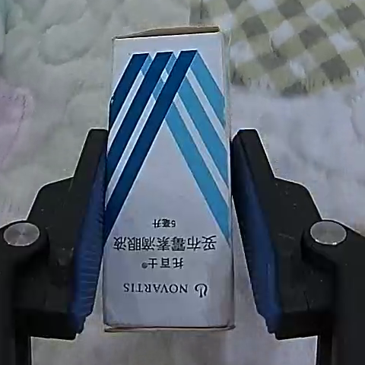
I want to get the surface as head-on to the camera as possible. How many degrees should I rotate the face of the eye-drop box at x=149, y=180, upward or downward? Turn it 9 degrees down.
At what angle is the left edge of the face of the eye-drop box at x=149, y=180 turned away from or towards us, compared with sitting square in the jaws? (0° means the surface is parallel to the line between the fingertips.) 14 degrees away.
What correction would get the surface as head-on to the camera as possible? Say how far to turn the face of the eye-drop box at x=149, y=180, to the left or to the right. Turn it 16 degrees right.
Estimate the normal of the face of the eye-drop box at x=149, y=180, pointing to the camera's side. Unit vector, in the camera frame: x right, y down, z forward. x=-0.20, y=-0.14, z=-0.97
